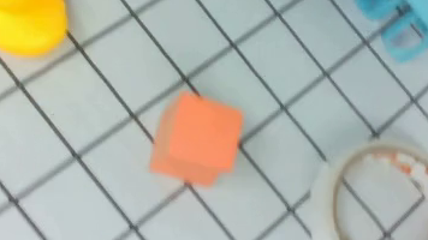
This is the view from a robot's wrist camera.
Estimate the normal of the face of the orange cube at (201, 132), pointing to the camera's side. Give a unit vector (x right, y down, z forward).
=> [0.32, -0.26, -0.91]
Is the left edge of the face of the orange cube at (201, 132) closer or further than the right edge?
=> closer
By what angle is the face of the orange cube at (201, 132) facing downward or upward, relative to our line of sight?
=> upward by 15 deg
